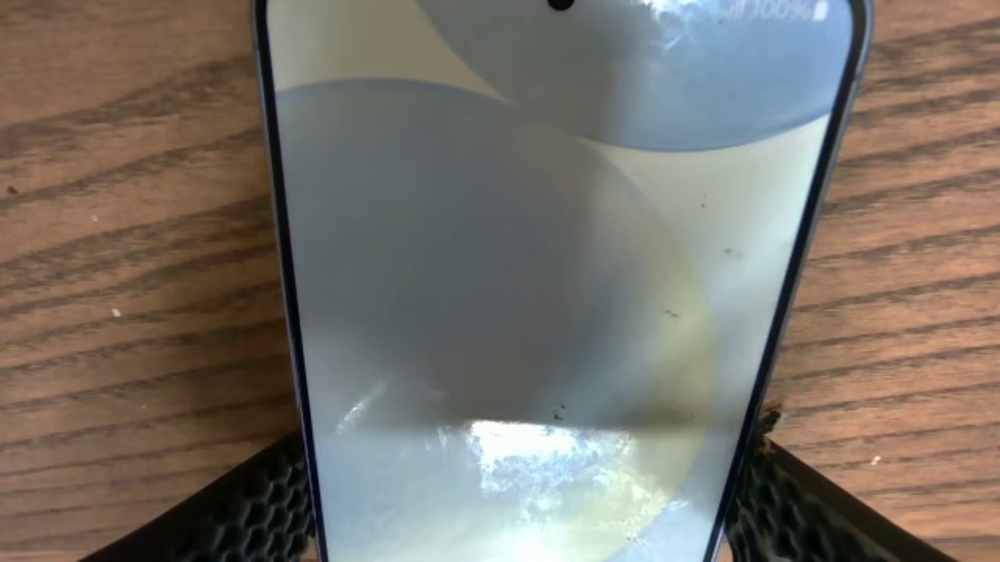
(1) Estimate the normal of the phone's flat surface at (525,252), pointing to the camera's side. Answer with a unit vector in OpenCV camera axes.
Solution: x=-0.03, y=0.38, z=-0.93
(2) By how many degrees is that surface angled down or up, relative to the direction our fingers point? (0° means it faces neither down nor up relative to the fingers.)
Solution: Up by 4°
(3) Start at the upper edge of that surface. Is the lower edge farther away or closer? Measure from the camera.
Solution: Farther away
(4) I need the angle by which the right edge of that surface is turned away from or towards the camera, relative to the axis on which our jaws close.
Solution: Towards by 1°
